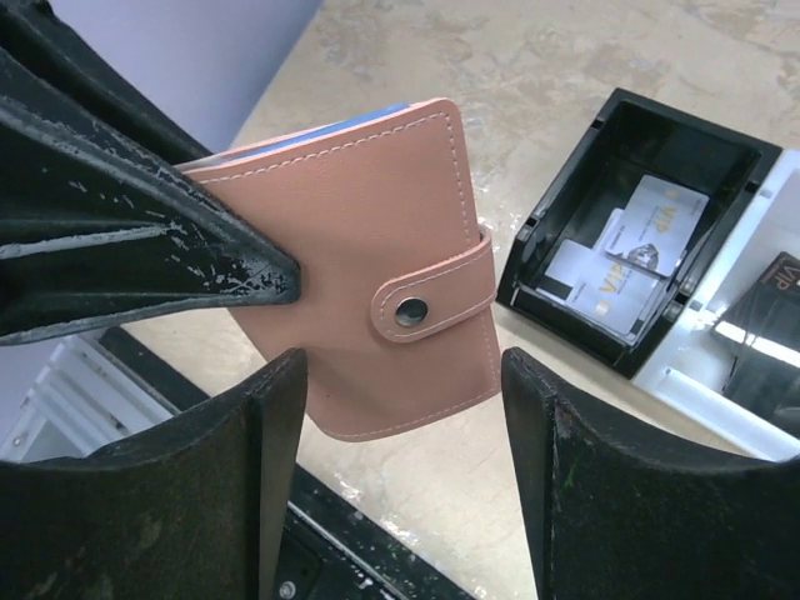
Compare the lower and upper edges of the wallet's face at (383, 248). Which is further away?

Lower.

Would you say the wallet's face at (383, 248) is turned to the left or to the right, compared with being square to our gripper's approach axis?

Right.

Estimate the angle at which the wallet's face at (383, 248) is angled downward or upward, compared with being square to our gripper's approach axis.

Up by 22 degrees.

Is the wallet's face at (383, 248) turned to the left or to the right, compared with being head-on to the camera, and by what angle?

Right by 10 degrees.

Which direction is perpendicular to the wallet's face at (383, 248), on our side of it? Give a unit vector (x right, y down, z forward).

[0.20, 0.46, -0.86]

